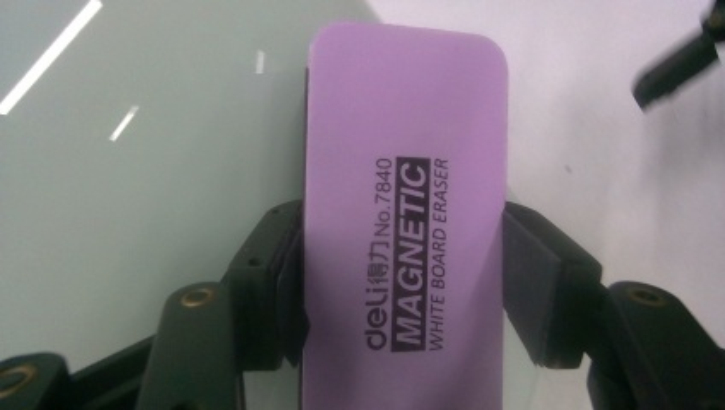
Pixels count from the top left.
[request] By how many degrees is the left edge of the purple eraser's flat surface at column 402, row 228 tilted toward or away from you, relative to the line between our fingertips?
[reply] 8 deg toward me
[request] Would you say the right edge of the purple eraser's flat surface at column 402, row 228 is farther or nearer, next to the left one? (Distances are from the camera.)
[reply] Farther
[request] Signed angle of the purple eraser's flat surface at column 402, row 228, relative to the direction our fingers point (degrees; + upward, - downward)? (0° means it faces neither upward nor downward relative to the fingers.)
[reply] 19
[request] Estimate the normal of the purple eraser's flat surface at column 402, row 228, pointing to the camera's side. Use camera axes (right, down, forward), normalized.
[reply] (0.13, -0.02, -0.99)
